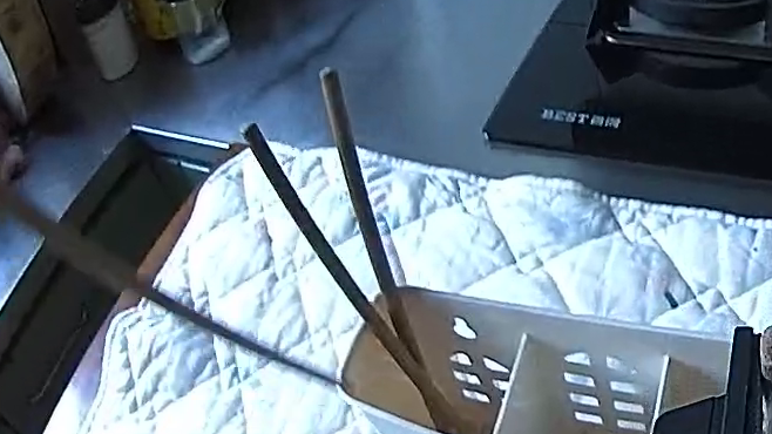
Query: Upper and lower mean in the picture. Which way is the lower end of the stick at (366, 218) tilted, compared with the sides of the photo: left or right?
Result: Right.
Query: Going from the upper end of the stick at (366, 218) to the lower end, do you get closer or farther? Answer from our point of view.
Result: Farther.
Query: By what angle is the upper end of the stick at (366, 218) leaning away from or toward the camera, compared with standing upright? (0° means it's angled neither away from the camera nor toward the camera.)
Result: 23 degrees away from the camera.
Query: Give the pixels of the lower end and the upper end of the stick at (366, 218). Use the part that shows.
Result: (417, 366) and (326, 68)
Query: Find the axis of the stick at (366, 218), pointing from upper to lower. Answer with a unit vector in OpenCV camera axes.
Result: x=0.27, y=0.90, z=0.35
